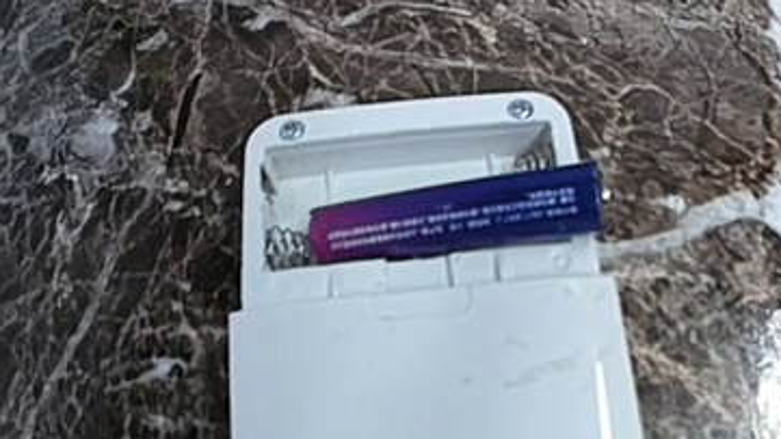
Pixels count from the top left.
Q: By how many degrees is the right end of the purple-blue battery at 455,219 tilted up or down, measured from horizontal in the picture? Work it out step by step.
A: Ends: right 602,198; left 309,244
Result: 9 deg up
